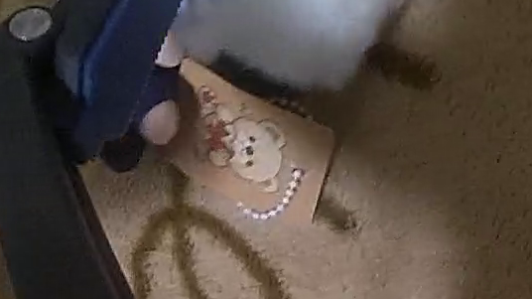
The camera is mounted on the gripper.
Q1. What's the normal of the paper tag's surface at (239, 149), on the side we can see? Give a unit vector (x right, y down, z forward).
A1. x=-0.49, y=0.45, z=-0.75

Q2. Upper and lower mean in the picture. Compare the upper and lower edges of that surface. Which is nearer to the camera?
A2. The upper edge

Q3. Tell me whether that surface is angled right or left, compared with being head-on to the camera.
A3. Left

